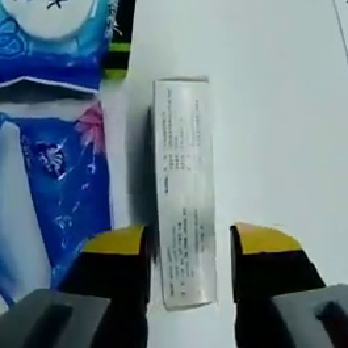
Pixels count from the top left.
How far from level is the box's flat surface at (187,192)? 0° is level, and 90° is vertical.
8°.
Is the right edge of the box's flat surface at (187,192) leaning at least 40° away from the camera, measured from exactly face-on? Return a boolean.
False
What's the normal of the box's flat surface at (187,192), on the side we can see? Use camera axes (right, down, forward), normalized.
(0.27, 0.04, -0.96)
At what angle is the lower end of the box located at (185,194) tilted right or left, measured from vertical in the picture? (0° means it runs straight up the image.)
3° right.
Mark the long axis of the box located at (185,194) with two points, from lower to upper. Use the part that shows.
(192,308) and (179,78)
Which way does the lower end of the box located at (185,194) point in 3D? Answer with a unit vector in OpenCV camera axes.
(0.05, 1.00, 0.05)
